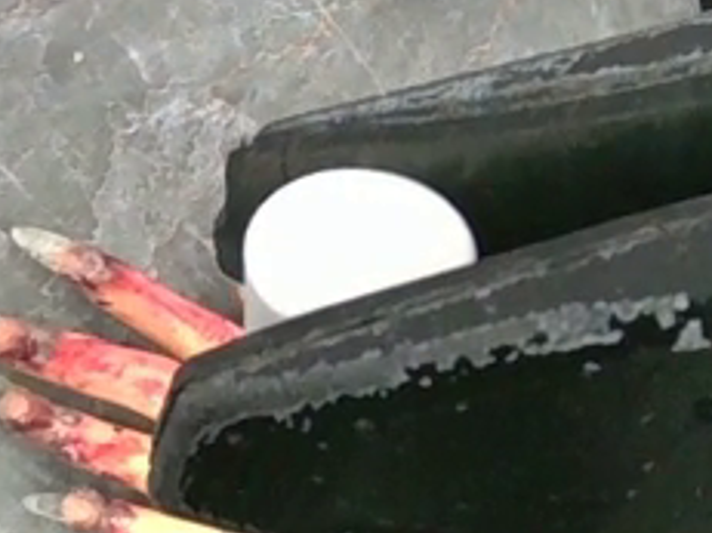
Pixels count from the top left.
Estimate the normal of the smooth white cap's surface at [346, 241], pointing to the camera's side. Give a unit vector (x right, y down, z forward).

(-0.17, -0.54, -0.82)

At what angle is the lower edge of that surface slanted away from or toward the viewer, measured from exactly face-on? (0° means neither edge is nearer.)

35° toward the viewer

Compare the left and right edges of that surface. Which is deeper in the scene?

The left edge

